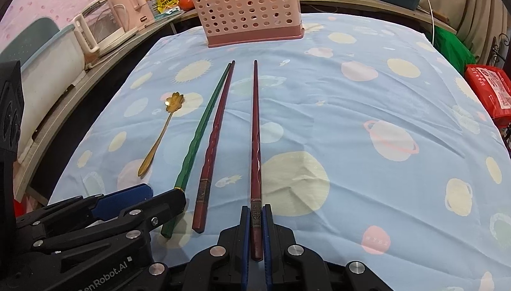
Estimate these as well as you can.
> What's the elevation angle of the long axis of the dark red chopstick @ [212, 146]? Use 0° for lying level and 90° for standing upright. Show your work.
Ends: lower [197, 232]; upper [234, 60]
Axis, upper to lower (right, down, forward): [-0.03, 0.75, -0.66]
Up: [-0.20, -0.63, -0.75]
Result: 1°
